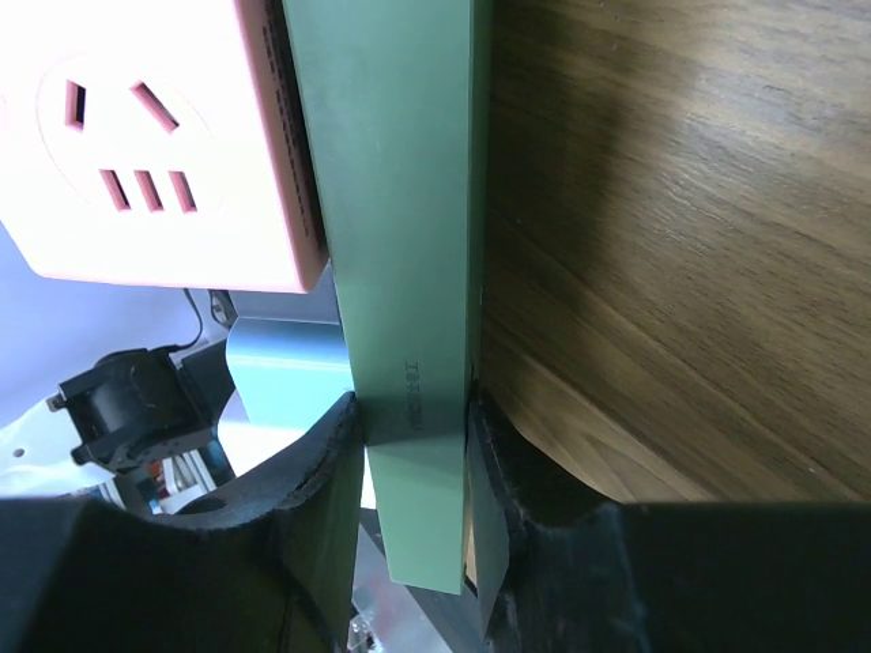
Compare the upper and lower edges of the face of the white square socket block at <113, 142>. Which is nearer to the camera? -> The upper edge.
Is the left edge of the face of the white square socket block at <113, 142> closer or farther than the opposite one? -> Farther.
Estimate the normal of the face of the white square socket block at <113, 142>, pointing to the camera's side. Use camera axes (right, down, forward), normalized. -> [-0.12, 0.67, -0.73]
